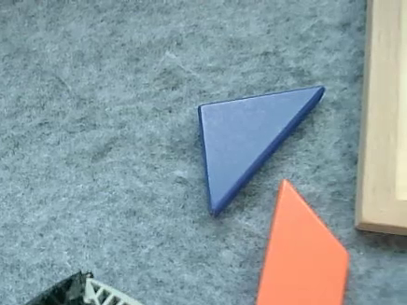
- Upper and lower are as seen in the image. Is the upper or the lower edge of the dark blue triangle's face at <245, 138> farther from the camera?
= upper
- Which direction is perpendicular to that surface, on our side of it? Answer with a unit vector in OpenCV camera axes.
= (-0.02, -0.42, -0.91)
